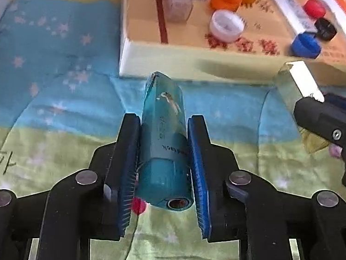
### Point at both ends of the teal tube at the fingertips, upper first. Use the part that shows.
(162,72) and (165,211)

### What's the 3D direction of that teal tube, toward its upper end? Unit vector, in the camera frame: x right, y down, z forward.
[-0.04, -0.76, 0.65]

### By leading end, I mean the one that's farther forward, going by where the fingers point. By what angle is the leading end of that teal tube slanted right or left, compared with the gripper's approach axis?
left by 1 deg

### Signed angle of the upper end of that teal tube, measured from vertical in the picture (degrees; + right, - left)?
-1

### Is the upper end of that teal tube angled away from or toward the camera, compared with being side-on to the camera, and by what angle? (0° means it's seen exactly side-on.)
away by 41 deg

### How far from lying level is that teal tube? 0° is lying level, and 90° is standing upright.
11 deg

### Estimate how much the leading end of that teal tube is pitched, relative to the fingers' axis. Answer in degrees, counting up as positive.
18

